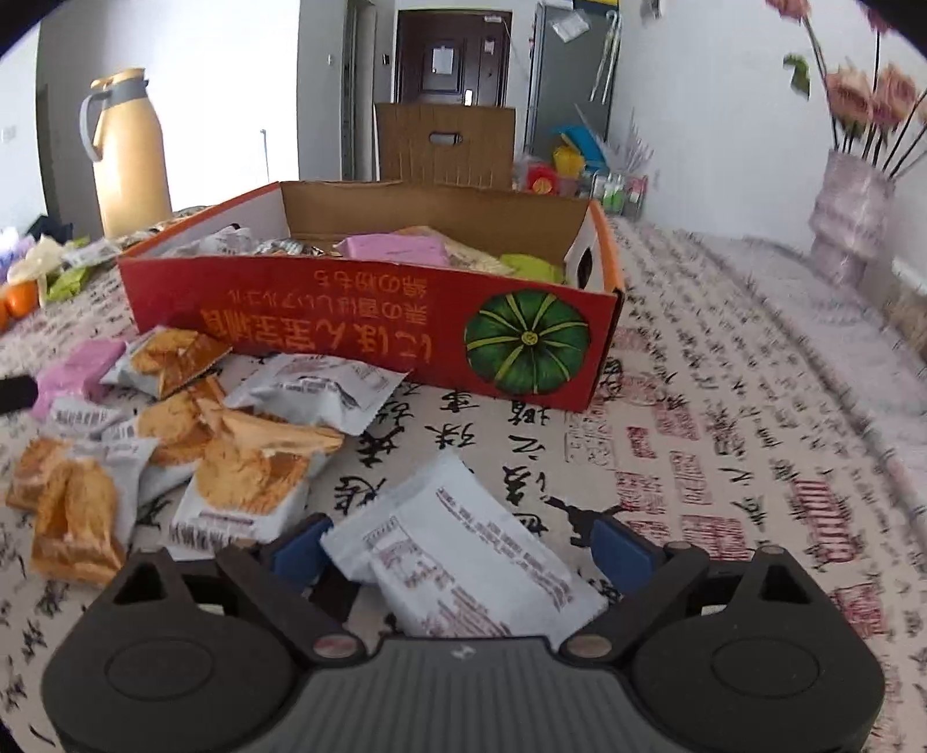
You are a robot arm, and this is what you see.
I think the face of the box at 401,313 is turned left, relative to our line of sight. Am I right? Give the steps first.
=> Normal (right, down, forward): (-0.22, 0.60, -0.77)
Result: Yes.
